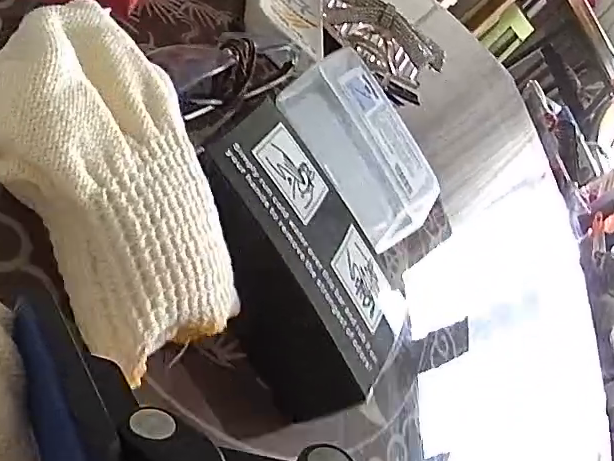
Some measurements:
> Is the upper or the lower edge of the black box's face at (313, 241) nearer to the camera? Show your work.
Normal (right, down, forward): x=0.74, y=-0.42, z=-0.53
Result: Lower.
